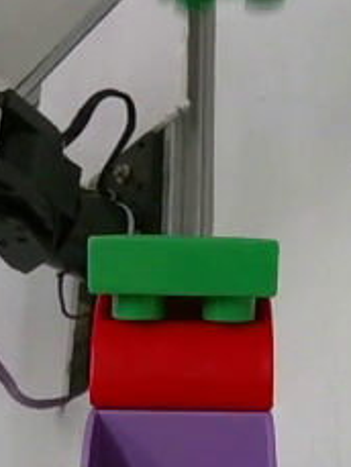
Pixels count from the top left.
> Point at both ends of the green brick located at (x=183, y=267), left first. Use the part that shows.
(x=88, y=264) and (x=277, y=270)
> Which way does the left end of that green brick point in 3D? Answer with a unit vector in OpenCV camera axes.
(-1.00, -0.03, 0.05)
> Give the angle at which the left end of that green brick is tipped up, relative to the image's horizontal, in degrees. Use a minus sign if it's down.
2
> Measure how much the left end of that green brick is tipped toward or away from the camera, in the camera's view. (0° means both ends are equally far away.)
away by 2 degrees
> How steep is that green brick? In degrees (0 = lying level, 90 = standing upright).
48 degrees
